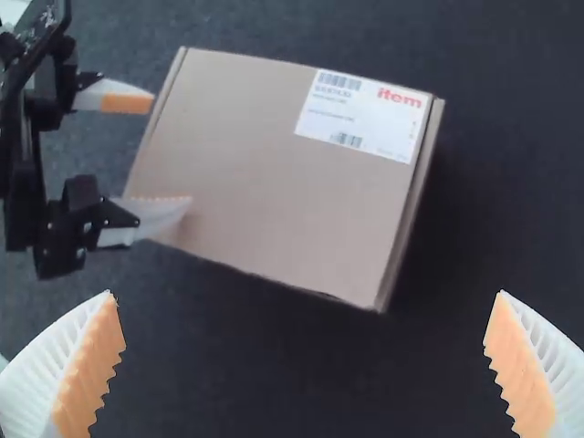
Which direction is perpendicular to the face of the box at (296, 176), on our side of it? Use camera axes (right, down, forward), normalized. [-0.28, -0.18, -0.94]
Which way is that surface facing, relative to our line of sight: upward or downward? upward
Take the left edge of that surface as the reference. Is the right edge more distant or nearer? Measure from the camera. nearer
